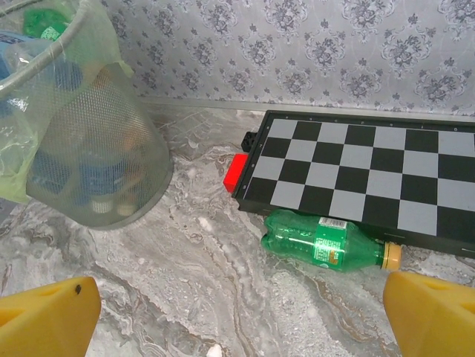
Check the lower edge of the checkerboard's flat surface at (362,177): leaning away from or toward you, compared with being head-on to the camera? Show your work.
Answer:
Normal (right, down, forward): (-0.26, -0.56, -0.79)
Result: toward
